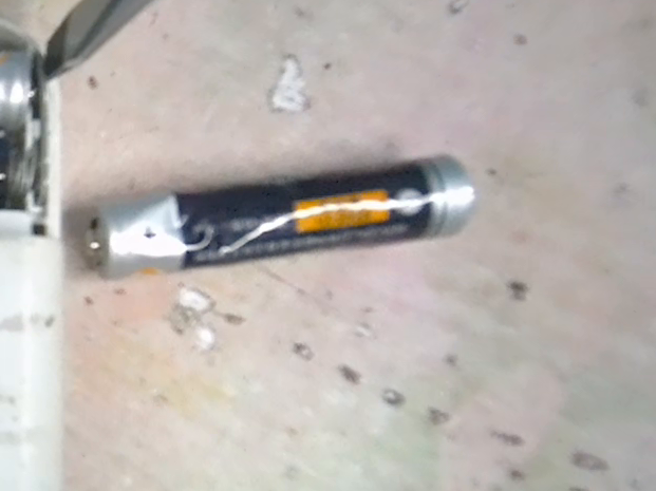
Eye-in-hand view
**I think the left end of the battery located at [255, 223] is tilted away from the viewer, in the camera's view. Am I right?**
No.

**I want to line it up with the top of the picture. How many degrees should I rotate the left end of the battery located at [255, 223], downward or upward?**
Turn it upward by 8 deg.

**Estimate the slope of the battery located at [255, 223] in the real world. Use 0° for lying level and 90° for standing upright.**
3 deg.

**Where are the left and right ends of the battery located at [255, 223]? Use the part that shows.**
[85, 248] and [474, 191]

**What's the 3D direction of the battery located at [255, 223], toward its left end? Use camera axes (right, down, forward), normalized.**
x=-0.91, y=0.13, z=-0.40

